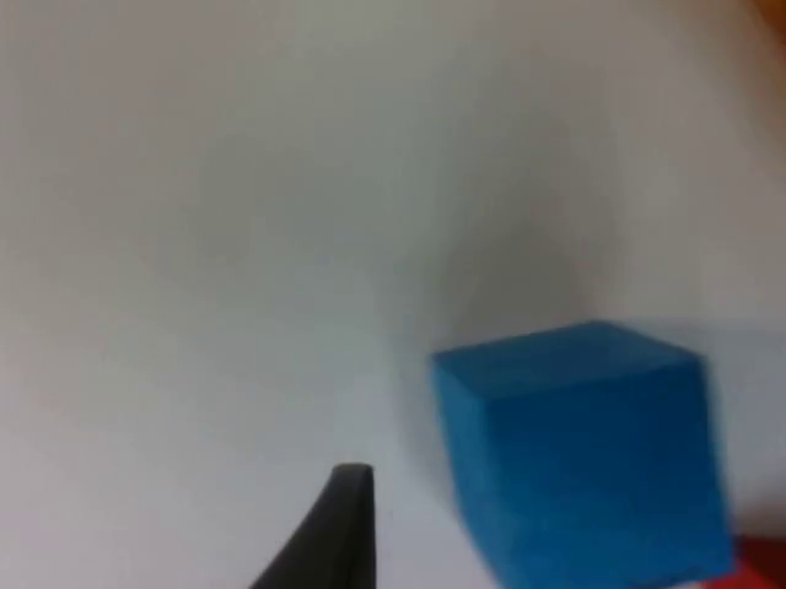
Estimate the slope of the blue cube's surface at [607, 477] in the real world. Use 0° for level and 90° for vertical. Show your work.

Normal (right, down, forward): (0.12, 0.07, -0.99)
Up: (0.15, 0.09, -0.98)
Result: 3°

